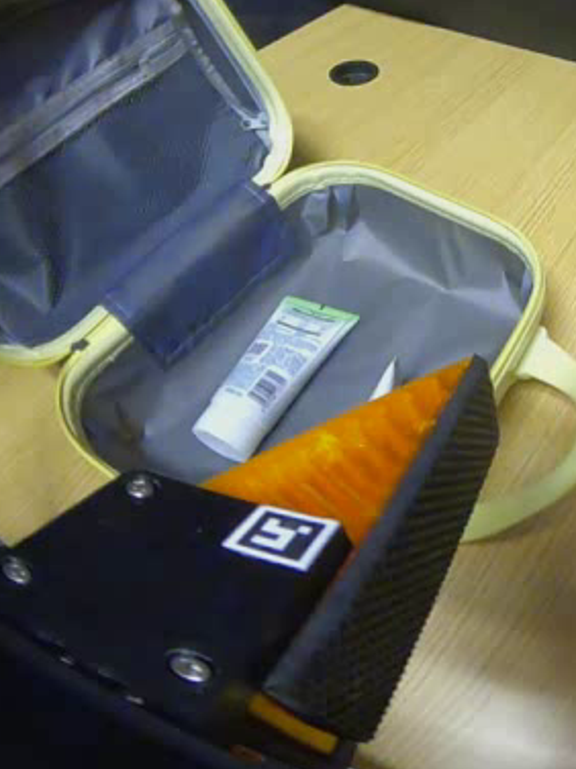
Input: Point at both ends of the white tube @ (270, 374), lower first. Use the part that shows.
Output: (215, 451) and (328, 296)
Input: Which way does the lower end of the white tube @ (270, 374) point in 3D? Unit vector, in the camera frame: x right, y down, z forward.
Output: [-0.49, 0.76, -0.42]
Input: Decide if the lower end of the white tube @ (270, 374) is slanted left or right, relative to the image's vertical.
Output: Left.
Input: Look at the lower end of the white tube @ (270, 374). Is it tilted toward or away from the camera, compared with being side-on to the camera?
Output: Toward the camera.
